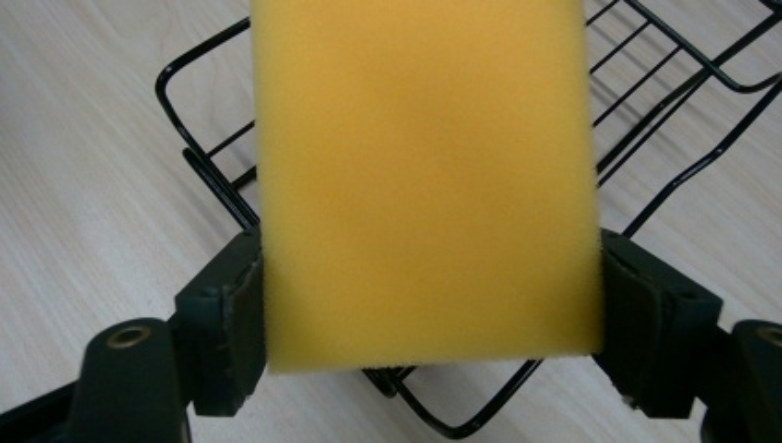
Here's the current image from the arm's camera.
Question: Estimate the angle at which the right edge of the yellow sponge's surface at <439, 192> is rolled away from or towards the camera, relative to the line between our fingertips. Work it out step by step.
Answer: Normal (right, down, forward): x=-0.01, y=0.00, z=-1.00
Line between the fingertips: x=1.00, y=0.01, z=0.01
Result: Towards by 1°

